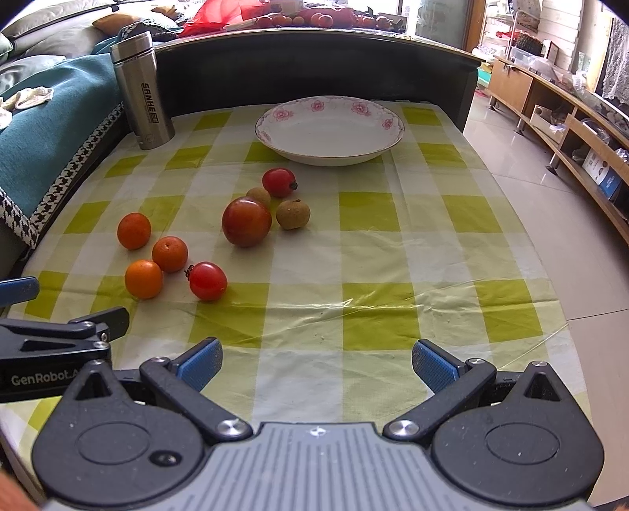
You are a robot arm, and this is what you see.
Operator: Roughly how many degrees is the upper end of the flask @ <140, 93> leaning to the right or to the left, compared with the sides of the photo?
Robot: to the left by 13 degrees
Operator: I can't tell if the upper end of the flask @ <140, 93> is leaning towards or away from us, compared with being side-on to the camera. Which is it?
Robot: towards us
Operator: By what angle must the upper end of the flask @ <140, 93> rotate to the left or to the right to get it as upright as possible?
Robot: turn it to the left by 3 degrees
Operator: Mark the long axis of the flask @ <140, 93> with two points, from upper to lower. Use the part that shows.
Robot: <129, 37> and <155, 148>
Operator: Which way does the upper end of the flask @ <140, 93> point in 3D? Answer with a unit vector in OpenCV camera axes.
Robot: x=0.01, y=-0.68, z=-0.74
